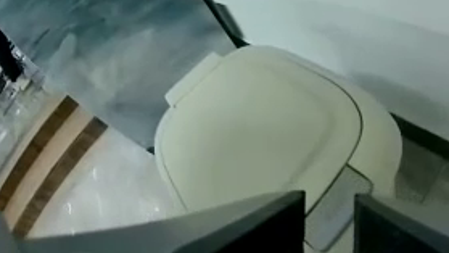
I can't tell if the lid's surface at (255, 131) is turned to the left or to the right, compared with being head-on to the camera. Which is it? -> left
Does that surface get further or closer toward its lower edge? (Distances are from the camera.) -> closer
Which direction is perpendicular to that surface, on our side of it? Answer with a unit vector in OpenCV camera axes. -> x=-0.59, y=-0.48, z=-0.65
